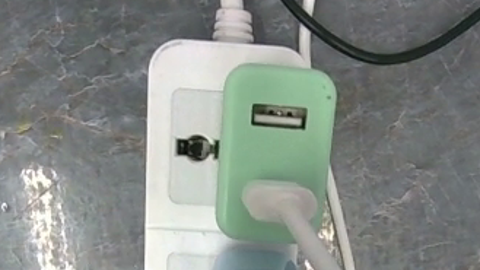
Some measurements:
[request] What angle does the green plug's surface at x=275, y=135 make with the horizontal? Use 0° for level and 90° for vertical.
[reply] 2 degrees
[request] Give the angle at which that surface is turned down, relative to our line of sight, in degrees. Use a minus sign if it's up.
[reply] -3
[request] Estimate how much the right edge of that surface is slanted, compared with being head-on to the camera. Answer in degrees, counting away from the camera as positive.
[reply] 5
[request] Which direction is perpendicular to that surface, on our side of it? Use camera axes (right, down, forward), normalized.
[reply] x=0.02, y=-0.05, z=-1.00
